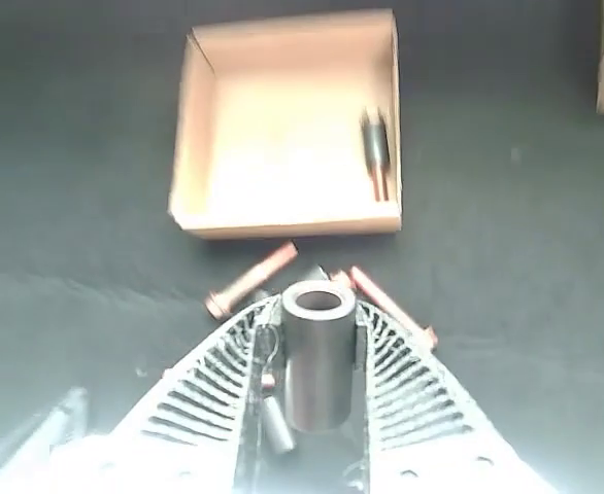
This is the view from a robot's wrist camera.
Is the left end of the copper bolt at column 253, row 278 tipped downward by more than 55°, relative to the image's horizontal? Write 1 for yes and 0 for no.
0
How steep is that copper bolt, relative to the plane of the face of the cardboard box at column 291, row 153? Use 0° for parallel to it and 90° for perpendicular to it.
4°
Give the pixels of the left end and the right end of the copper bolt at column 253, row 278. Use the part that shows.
column 209, row 312 and column 294, row 246
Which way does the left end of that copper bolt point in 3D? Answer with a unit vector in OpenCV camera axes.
x=-0.79, y=0.61, z=-0.04
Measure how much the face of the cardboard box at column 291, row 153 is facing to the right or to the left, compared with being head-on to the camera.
15° left
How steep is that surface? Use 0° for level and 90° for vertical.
0°
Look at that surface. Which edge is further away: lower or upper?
Upper
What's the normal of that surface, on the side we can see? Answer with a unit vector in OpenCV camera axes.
x=-0.21, y=-0.22, z=-0.95
